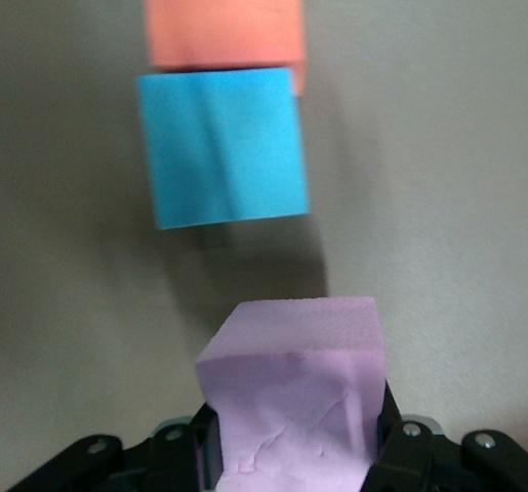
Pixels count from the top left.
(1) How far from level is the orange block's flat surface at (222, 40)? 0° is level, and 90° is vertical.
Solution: 3 degrees.
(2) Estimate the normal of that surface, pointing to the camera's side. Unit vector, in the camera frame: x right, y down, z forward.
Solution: x=-0.06, y=0.14, z=-0.99
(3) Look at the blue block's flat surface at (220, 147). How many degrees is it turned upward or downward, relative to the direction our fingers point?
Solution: Upward by 2 degrees.
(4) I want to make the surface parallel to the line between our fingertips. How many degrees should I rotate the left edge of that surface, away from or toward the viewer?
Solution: Turn it away from the viewer by 5 degrees.
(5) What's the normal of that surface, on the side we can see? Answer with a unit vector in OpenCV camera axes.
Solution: x=-0.06, y=0.08, z=-0.99
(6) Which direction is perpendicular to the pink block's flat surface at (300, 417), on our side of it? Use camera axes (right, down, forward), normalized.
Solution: x=-0.17, y=0.18, z=-0.97
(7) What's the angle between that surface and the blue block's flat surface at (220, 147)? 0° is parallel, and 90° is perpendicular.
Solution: 9 degrees.
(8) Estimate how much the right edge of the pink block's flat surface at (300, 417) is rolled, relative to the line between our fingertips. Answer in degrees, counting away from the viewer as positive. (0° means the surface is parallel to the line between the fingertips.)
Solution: -1
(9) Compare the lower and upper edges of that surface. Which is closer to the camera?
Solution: The upper edge.
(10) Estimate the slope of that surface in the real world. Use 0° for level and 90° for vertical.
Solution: 7 degrees.
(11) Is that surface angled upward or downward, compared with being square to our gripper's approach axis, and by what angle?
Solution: Downward by 4 degrees.
